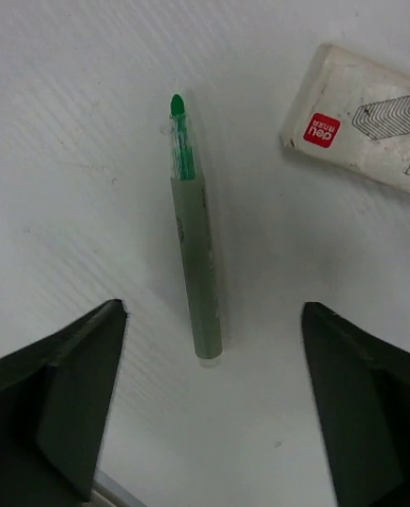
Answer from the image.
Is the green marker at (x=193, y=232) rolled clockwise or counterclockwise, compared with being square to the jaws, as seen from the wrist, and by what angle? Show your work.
Ends: upper (x=176, y=95); lower (x=210, y=366)
Axis, lower to upper (right, down, forward): [-0.10, -0.90, -0.43]
Fingers: [0.02, -0.76, 0.65]
Result: Counterclockwise by 5 degrees
